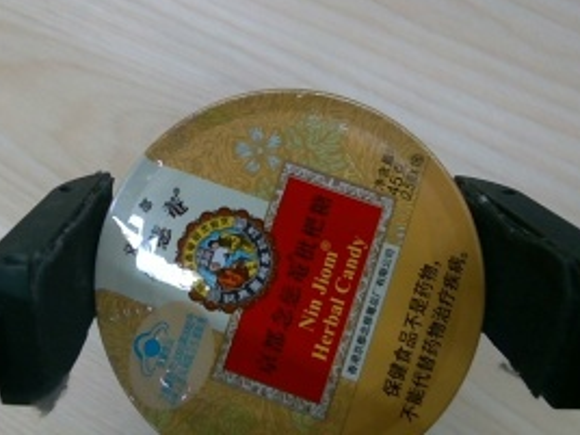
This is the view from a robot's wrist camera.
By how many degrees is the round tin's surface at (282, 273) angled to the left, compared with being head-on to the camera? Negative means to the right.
-4
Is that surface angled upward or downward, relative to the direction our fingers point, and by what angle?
24° upward.
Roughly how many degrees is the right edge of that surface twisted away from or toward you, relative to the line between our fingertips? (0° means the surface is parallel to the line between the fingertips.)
2° toward me.
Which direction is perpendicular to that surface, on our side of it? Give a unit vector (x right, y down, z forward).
(0.09, -0.02, -1.00)
